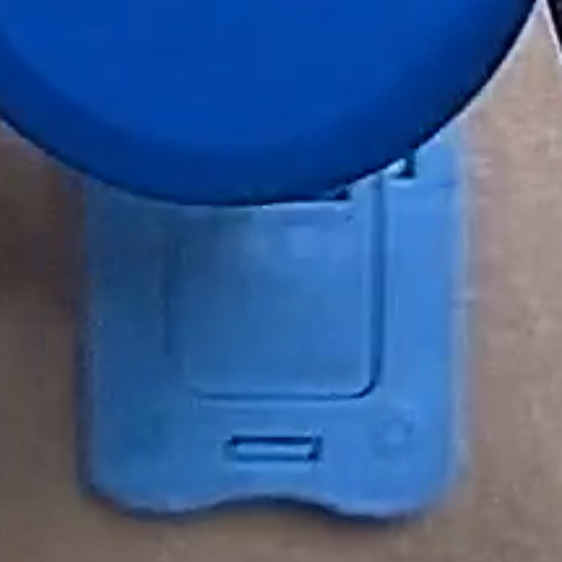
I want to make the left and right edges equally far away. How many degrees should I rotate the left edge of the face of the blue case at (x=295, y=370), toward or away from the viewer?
Turn it 2 degrees toward the viewer.
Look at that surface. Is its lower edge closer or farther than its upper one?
Farther.
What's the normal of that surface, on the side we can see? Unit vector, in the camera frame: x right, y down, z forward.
[-0.04, 0.14, -0.99]
